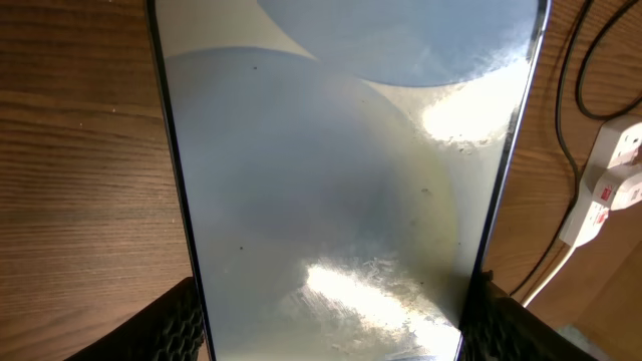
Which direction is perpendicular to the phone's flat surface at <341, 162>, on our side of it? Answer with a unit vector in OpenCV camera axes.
(-0.03, 0.39, -0.92)

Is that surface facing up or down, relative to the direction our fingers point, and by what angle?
Up by 3 degrees

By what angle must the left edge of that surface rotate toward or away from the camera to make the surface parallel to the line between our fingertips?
Turn it toward the camera by 1 degree

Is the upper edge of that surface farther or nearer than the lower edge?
Nearer

